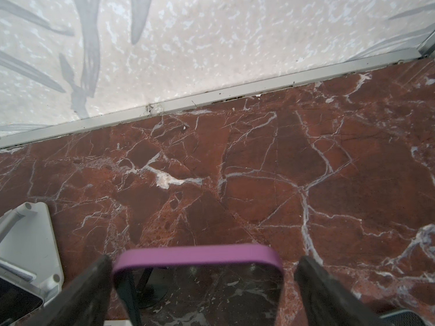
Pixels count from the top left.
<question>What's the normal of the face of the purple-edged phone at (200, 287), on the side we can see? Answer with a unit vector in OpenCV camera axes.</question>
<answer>[0.07, 0.44, -0.90]</answer>
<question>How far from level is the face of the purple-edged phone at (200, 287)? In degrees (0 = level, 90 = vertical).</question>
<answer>48 degrees</answer>
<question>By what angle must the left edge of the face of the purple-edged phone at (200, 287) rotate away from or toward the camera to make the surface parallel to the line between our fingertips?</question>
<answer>Turn it toward the camera by 1 degree</answer>
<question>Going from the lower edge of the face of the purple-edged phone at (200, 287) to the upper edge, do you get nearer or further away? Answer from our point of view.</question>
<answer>Nearer</answer>
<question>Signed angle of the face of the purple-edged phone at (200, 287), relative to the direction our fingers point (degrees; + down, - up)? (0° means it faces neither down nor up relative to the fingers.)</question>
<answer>-4</answer>
